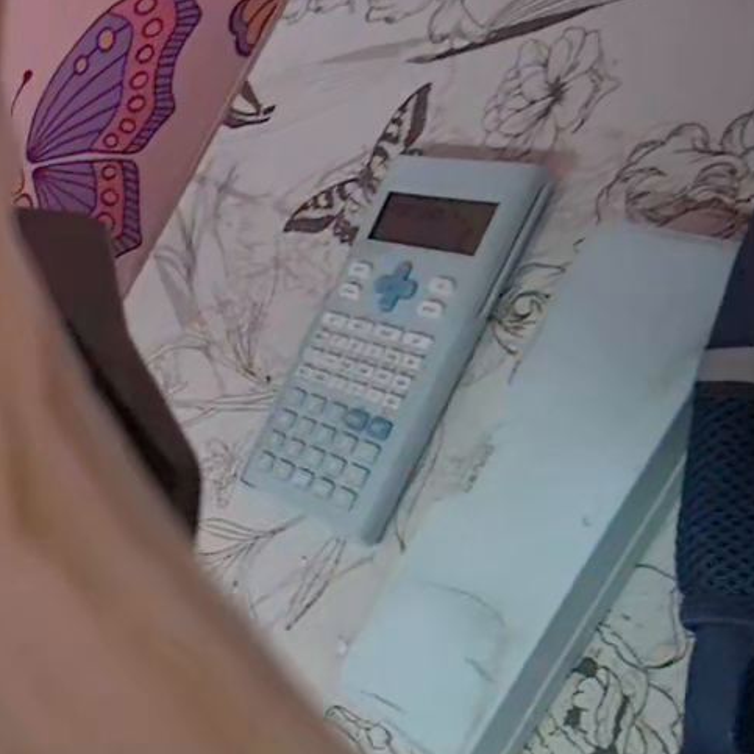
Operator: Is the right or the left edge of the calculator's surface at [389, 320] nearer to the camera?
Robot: Right
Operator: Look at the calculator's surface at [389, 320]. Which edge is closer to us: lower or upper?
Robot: Lower
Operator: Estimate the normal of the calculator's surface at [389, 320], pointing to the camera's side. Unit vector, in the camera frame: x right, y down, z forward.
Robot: (-0.57, -0.37, -0.73)
